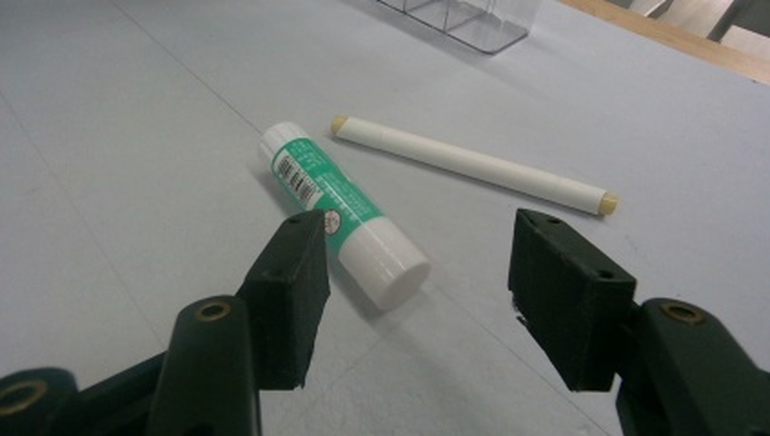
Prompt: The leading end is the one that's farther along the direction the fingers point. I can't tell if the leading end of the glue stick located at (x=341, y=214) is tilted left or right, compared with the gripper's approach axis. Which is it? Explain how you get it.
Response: Ends: upper (x=268, y=129); lower (x=412, y=295)
Axis, lower to upper (right, down, forward): [-0.61, -0.65, 0.46]
Fingers: [-0.01, -0.31, 0.95]
Result: left

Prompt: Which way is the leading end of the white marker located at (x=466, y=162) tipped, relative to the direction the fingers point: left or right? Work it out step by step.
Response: Ends: left (x=332, y=122); right (x=615, y=207)
Axis, right to left (right, down, forward): [-0.93, -0.32, 0.17]
Fingers: [-0.01, -0.31, 0.95]
Result: left

